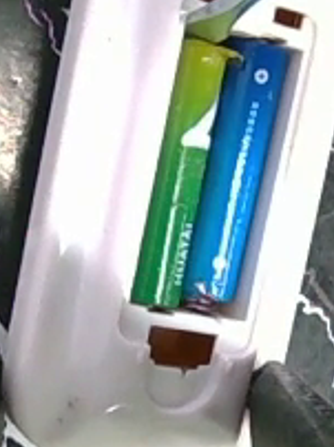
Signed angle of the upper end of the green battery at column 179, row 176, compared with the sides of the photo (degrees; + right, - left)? 12
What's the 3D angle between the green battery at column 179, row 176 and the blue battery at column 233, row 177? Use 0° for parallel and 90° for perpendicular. 3°.
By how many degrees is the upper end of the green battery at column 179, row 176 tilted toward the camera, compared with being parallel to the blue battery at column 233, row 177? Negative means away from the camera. 2
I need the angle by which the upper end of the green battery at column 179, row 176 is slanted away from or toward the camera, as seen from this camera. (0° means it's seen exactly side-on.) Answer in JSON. {"direction": "toward", "degrees": 4}
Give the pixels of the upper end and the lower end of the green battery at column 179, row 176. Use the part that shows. column 207, row 41 and column 151, row 307
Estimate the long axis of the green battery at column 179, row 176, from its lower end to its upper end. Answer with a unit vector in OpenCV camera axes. [0.20, -0.97, -0.12]
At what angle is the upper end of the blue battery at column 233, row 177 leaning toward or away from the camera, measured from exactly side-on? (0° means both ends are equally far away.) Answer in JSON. {"direction": "toward", "degrees": 1}
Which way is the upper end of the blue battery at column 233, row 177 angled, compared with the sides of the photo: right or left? Right.
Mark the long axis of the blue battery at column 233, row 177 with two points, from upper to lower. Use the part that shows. column 266, row 41 and column 202, row 309
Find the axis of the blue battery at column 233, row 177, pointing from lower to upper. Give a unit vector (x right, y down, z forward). [0.23, -0.97, -0.08]
